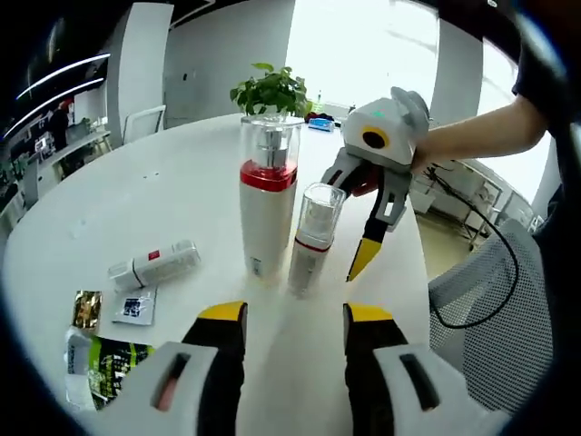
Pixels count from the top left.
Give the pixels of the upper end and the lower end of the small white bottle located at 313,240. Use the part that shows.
327,184 and 298,296
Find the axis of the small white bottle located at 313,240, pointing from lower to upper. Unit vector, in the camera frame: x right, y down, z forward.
(0.13, -0.84, -0.53)
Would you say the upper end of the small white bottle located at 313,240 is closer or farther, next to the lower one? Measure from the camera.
closer
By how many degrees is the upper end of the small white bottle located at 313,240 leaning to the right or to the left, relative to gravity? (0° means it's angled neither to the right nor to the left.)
0°
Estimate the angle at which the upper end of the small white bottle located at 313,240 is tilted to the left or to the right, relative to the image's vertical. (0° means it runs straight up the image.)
to the right by 14°
